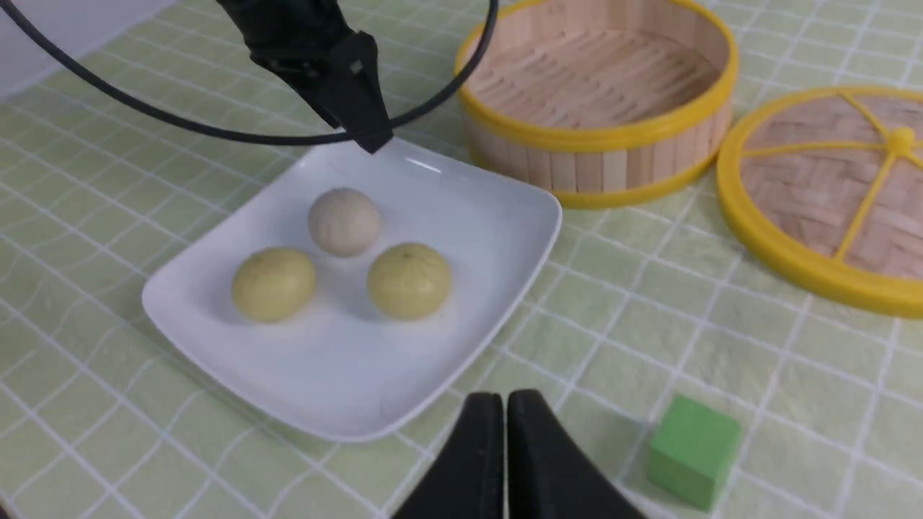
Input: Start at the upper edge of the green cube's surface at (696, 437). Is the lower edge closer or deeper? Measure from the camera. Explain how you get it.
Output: Normal (right, down, forward): (-0.14, -0.68, -0.72)
Result: Closer.
